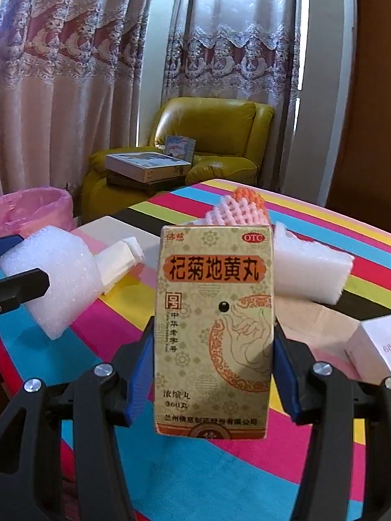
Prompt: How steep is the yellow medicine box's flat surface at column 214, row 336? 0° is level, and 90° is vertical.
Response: 45°.

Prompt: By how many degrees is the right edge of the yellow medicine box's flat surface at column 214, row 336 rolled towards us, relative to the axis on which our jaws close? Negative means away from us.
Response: 4

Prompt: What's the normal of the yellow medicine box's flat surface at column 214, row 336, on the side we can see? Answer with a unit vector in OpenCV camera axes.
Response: (-0.14, -0.21, -0.97)

